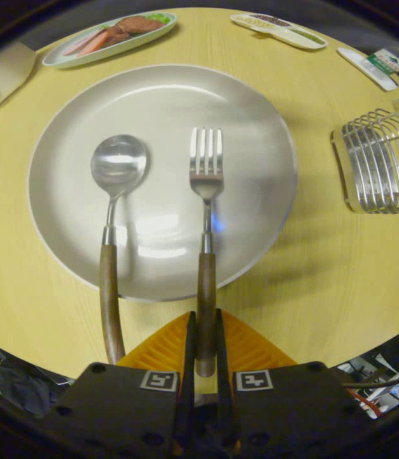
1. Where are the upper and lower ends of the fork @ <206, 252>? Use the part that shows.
<206, 127> and <208, 377>
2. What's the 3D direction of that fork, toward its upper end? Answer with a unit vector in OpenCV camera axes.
[0.01, -0.95, 0.31]
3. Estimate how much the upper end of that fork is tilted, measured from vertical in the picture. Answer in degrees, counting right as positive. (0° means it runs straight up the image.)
0
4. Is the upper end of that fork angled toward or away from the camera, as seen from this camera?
away
